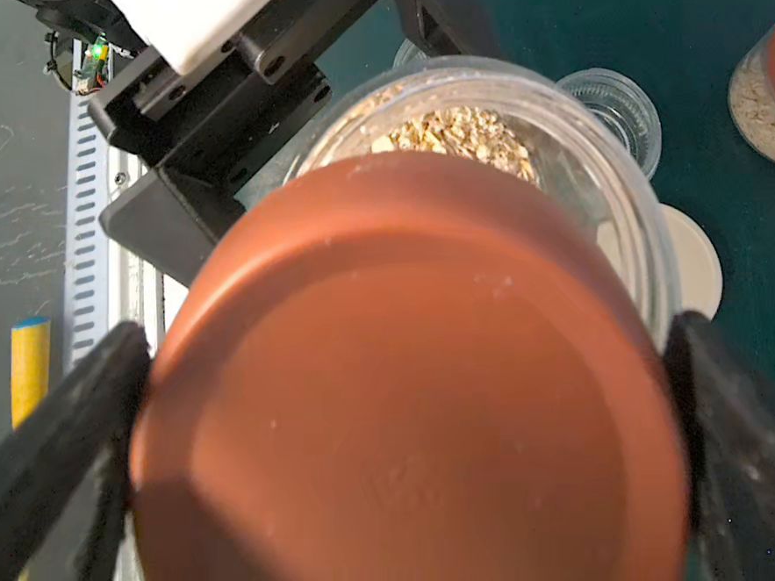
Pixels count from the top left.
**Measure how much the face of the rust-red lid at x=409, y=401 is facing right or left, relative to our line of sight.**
3 degrees left.

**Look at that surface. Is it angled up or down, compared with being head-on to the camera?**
Down.

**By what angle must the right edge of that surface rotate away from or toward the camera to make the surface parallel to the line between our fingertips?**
Turn it 4 degrees away from the camera.

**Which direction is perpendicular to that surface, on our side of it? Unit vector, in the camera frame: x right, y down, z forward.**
x=-0.08, y=0.41, z=-0.91

